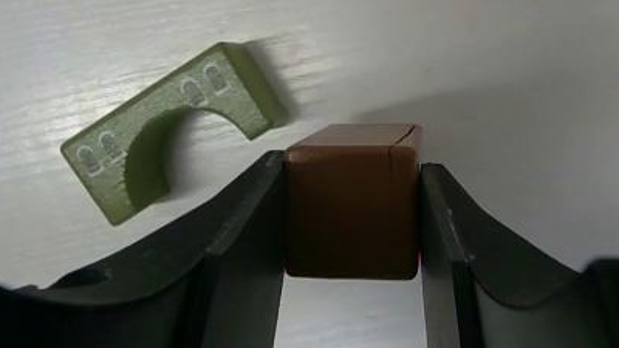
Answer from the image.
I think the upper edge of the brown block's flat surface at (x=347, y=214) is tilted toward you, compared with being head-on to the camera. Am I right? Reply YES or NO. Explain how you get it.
Normal (right, down, forward): [-0.20, 0.10, -0.97]
Result: YES
